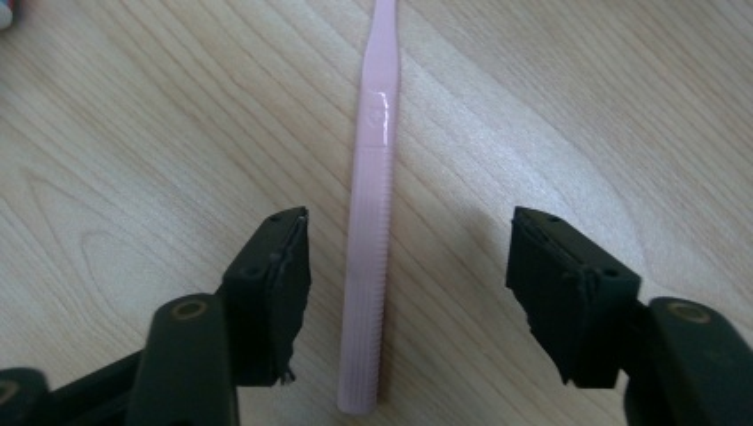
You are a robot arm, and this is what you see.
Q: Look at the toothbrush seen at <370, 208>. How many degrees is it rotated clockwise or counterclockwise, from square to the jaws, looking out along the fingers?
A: 4 degrees clockwise
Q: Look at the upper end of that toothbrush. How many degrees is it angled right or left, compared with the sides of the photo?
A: 4 degrees right
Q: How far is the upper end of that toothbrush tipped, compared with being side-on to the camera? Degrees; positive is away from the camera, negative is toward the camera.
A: -4
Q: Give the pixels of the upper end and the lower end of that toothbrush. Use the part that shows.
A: <383, 0> and <356, 414>
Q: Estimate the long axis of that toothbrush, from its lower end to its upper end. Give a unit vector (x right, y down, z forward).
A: x=0.07, y=-1.00, z=-0.07
